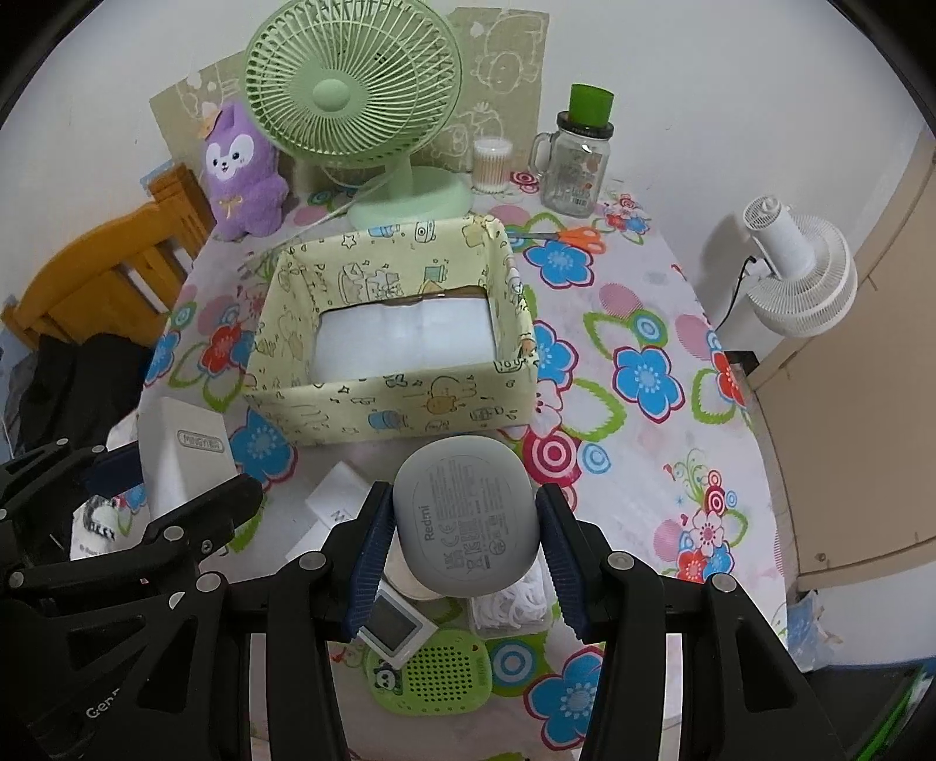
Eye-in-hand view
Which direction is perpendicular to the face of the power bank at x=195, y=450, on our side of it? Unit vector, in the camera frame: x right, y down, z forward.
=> x=0.86, y=-0.50, z=-0.03
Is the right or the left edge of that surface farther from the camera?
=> Right
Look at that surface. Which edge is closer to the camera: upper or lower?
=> Lower
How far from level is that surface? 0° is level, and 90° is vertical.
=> 74 degrees
